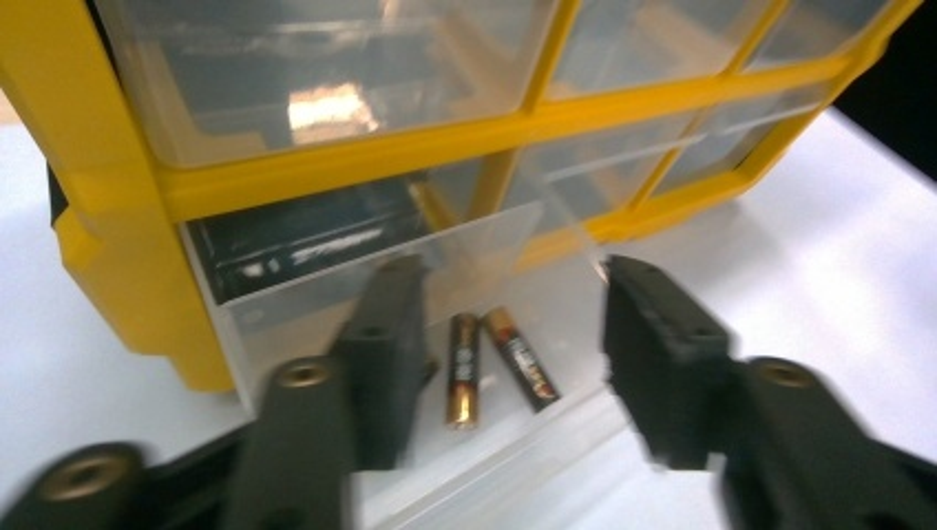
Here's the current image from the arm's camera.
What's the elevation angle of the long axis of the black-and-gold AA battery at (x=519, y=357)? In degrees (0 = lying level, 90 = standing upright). 14°
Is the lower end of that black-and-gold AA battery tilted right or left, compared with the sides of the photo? Right
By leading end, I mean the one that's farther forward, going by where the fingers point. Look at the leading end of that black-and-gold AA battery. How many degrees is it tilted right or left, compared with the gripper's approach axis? 27° left
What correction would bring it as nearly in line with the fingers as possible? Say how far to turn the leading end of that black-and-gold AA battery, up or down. Turn it 28° down
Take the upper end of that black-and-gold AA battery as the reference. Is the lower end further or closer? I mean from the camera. Closer
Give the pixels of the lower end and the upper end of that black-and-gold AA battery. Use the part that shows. (x=548, y=405) and (x=491, y=312)
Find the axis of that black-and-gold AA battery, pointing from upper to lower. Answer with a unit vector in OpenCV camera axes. x=0.41, y=0.65, z=-0.65
